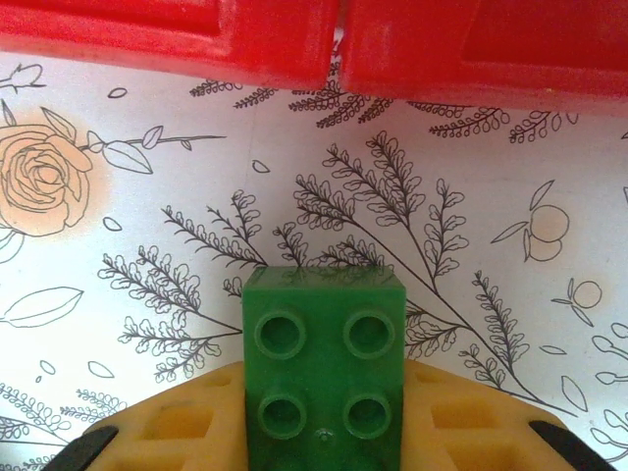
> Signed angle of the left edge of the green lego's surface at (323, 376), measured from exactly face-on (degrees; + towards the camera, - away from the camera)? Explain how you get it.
Normal (right, down, forward): [-0.02, 0.13, -0.99]
Result: 0
